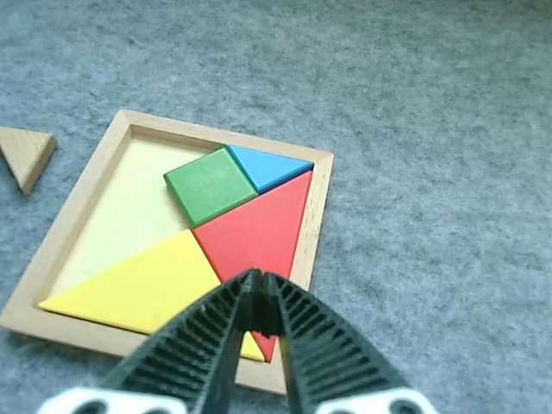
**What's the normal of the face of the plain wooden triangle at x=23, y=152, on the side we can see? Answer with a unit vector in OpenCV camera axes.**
(0.07, -0.51, -0.86)

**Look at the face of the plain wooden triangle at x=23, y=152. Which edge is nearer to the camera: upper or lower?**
lower

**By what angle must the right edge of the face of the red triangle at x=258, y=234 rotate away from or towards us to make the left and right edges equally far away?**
turn it 1 deg towards us

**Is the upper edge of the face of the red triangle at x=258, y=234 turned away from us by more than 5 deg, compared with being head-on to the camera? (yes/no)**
yes

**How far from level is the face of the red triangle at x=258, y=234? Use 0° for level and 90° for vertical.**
1 deg

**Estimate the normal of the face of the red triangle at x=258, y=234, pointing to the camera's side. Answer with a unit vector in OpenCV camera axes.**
(0.06, -0.50, -0.87)

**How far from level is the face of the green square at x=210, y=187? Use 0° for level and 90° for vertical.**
1 deg

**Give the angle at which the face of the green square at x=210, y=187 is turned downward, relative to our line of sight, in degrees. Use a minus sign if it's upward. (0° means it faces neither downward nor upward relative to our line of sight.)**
-34

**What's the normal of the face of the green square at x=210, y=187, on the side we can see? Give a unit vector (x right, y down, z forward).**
(0.05, -0.51, -0.86)

